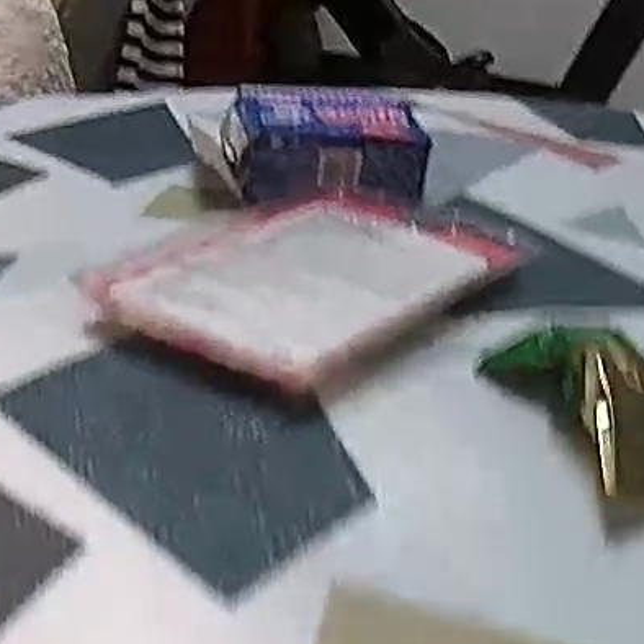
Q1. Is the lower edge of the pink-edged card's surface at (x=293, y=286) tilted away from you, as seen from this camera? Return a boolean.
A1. false

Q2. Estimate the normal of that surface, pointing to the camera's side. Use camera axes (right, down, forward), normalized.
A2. (0.09, -0.89, -0.44)

